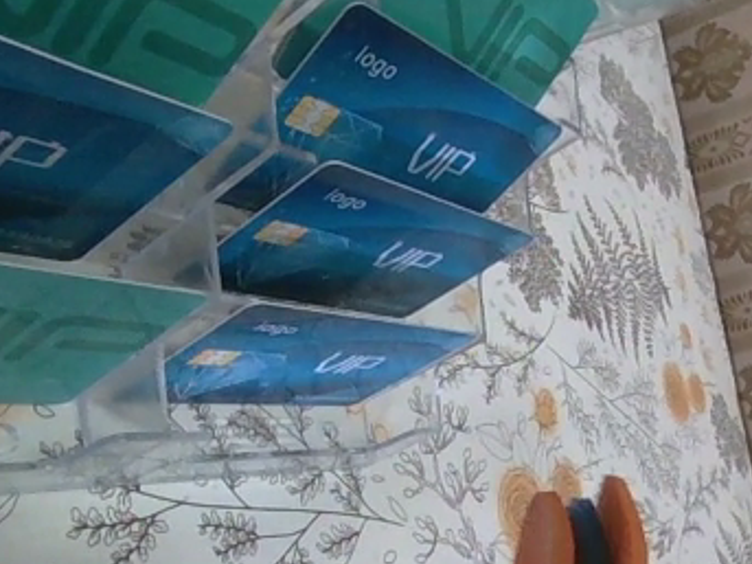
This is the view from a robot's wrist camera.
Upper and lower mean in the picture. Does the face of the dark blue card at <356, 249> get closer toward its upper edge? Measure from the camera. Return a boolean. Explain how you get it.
Normal (right, down, forward): x=0.29, y=0.87, z=-0.40
Result: True
